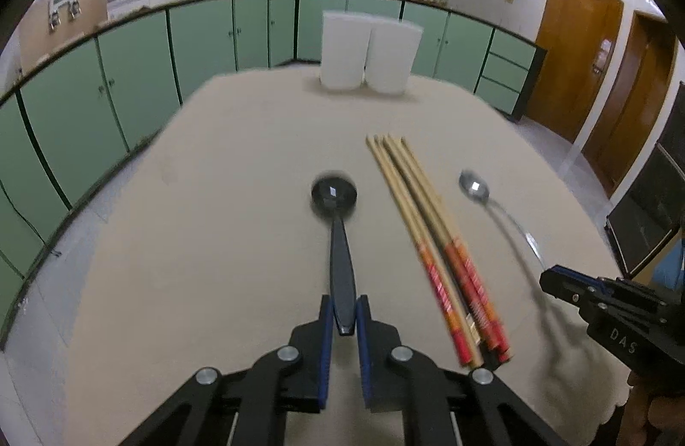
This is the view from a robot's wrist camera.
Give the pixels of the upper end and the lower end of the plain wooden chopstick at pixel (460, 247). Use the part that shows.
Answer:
(398, 140) and (506, 360)
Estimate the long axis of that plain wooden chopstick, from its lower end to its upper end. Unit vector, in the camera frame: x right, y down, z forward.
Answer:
[-0.16, -0.73, 0.66]
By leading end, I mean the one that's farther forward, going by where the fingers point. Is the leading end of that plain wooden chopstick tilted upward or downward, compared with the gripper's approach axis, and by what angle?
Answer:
Upward by 37°
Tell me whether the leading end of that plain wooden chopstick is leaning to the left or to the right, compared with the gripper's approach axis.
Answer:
To the left
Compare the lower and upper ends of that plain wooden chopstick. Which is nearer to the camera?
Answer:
The lower end
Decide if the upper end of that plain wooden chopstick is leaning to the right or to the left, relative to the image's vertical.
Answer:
To the left
